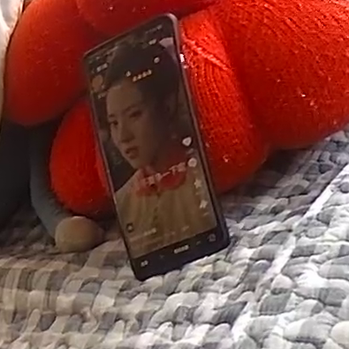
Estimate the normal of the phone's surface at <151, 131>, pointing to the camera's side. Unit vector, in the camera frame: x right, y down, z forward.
x=-0.44, y=0.00, z=-0.90
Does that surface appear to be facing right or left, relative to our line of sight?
Left
